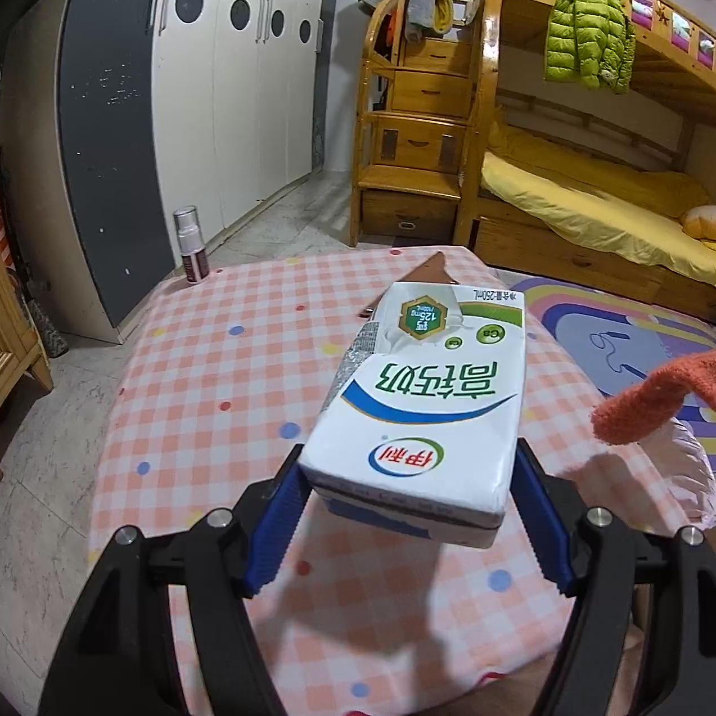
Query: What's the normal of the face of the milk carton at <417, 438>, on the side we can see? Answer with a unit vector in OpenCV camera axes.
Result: x=-0.13, y=-0.78, z=-0.61
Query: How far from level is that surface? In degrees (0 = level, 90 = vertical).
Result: 8 deg
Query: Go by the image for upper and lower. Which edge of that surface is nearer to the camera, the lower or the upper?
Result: the lower edge
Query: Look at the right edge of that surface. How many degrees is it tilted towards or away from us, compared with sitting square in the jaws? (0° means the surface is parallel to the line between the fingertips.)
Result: 3 deg towards us
